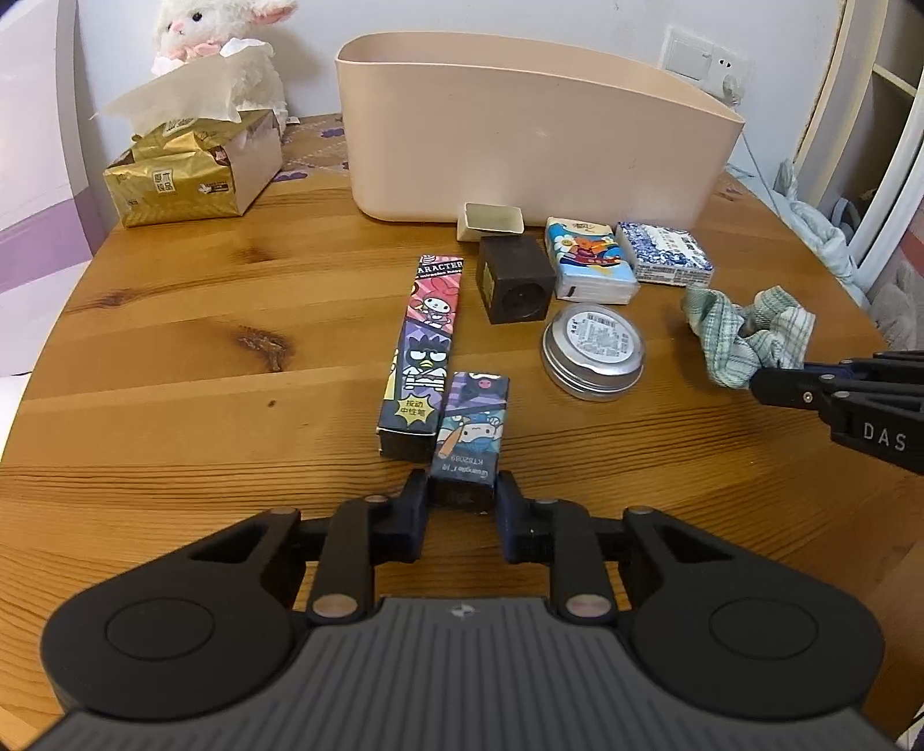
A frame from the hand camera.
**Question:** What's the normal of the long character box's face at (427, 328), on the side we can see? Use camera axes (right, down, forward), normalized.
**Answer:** [0.08, -0.61, -0.79]

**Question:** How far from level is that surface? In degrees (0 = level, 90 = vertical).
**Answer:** 1 degree.

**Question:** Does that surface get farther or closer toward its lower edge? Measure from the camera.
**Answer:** Closer.

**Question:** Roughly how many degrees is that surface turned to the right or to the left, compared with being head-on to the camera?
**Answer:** Right by 1 degree.

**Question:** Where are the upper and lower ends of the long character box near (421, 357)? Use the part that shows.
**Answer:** (444, 254) and (400, 460)

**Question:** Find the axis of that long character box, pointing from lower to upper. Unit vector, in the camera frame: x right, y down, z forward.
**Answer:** [0.09, -0.76, 0.64]

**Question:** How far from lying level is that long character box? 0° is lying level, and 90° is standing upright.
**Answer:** 1 degree.

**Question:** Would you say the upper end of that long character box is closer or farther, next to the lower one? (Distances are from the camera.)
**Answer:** Farther.

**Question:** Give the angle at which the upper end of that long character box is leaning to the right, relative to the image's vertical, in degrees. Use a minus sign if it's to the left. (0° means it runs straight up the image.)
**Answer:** 12

